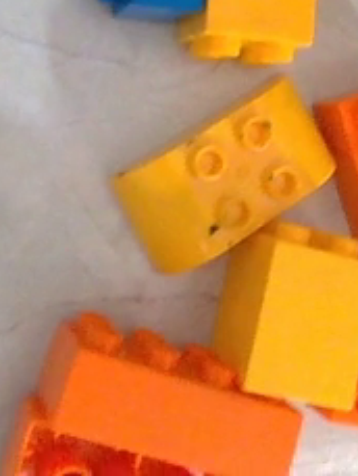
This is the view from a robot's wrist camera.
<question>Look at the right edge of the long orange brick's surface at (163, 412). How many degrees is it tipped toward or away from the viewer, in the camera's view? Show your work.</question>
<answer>Normal (right, down, forward): [0.27, 0.15, -0.95]
Result: 16° away.</answer>
